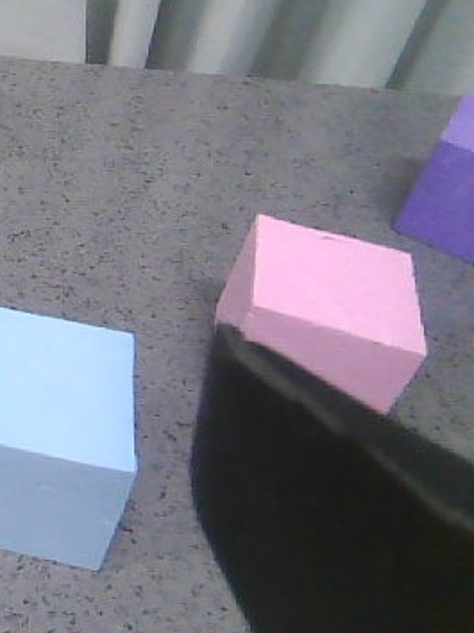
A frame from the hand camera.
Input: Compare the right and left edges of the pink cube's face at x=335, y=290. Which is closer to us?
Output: Left.
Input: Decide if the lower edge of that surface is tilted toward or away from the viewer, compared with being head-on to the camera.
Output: Toward.
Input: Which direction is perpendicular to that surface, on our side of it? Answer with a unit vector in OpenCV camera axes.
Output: [0.30, -0.69, -0.66]
